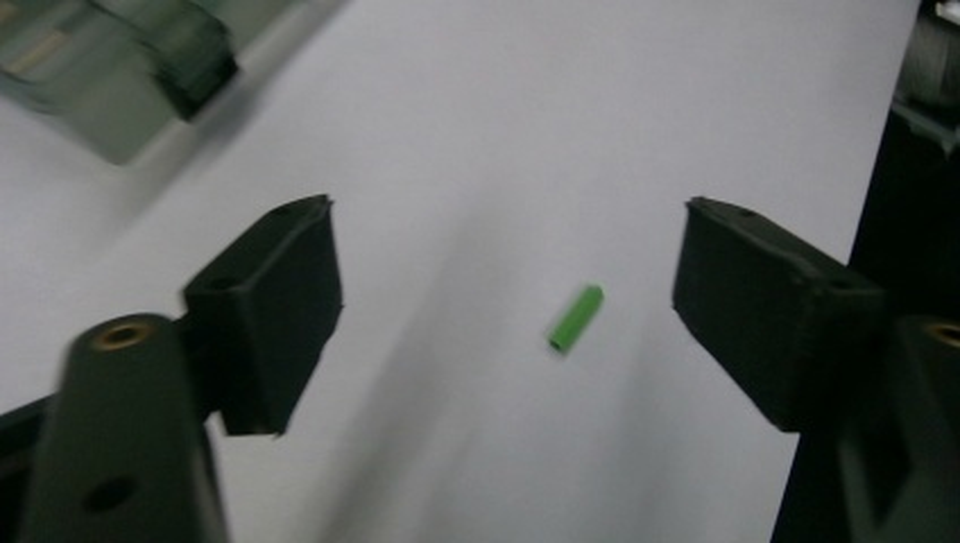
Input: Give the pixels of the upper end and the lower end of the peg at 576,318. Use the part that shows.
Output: 601,286 and 552,349
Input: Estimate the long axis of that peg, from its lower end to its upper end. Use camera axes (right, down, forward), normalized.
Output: x=0.61, y=-0.64, z=0.46
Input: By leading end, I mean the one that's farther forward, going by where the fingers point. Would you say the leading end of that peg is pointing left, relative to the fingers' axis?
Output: Nope.
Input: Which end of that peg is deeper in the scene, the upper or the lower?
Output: Upper.
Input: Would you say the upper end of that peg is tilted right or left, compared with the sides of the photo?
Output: Right.
